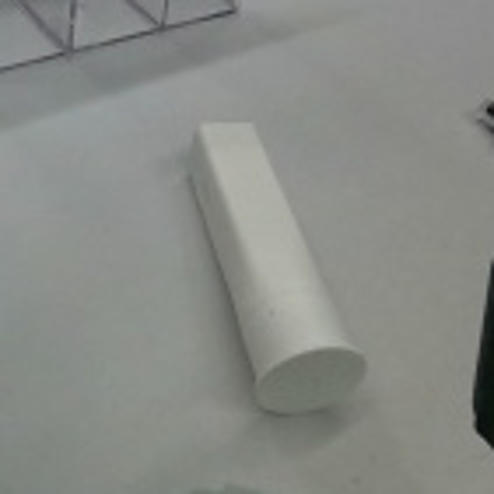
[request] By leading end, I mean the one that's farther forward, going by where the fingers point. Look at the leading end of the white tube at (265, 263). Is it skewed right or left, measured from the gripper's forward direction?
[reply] left
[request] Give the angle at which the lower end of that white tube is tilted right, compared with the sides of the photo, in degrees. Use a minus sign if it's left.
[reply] 20
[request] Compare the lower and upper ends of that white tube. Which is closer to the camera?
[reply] the lower end
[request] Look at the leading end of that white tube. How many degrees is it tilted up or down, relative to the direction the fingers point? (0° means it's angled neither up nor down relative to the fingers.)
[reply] up by 28°
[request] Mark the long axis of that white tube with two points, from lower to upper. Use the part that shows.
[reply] (320, 410) and (211, 120)
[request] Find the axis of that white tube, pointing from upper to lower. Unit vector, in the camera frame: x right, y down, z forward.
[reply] (0.25, 0.70, -0.66)
